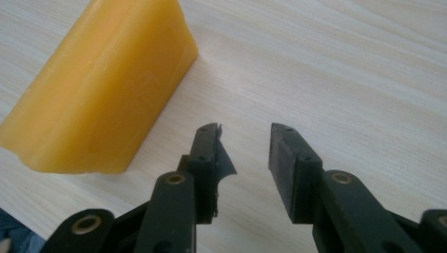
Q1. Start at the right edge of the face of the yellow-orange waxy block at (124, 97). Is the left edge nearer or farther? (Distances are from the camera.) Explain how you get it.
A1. Normal (right, down, forward): (0.85, 0.45, -0.27)
Result: Nearer

